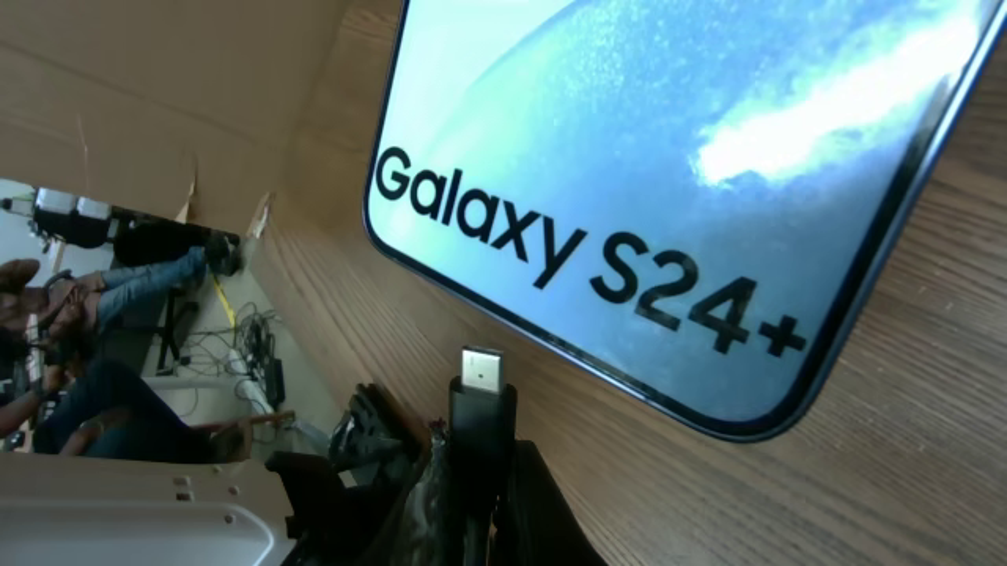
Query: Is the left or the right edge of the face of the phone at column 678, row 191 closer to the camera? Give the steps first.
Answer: Normal (right, down, forward): (-0.58, 0.03, -0.81)
Result: The right edge
